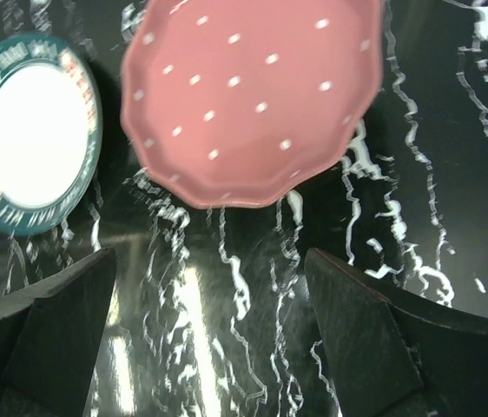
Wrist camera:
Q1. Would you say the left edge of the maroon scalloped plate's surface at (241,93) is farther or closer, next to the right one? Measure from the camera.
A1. Farther.

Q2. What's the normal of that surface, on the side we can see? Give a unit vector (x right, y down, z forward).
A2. (-0.19, 0.03, -0.98)

